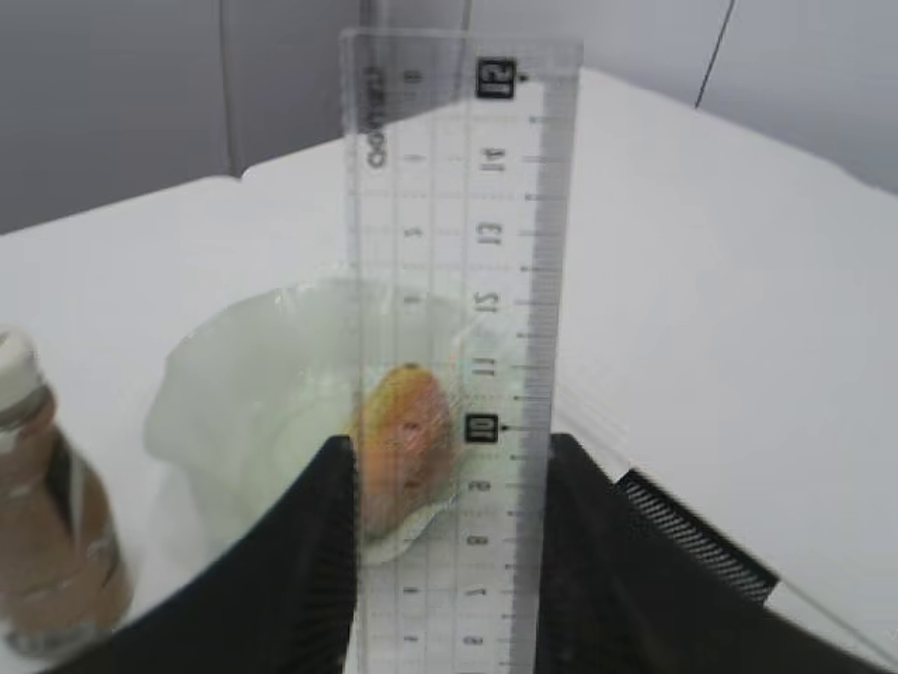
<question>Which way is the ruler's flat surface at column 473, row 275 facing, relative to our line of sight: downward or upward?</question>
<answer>down</answer>
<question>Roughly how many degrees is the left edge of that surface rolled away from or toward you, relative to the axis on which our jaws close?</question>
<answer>away by 3°</answer>
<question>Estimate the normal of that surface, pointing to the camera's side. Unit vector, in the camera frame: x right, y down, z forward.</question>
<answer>x=-0.02, y=0.36, z=-0.93</answer>
